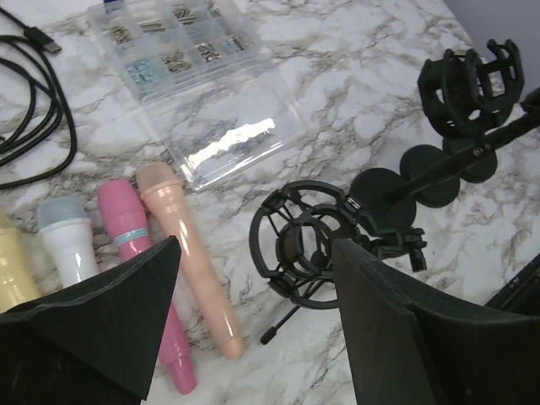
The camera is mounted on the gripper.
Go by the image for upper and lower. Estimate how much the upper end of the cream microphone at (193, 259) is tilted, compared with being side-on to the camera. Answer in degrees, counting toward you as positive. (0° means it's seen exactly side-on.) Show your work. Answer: Ends: upper (151, 164); lower (237, 357)
Axis, lower to upper (right, down, forward): x=-0.43, y=-0.90, z=0.10
Result: -2
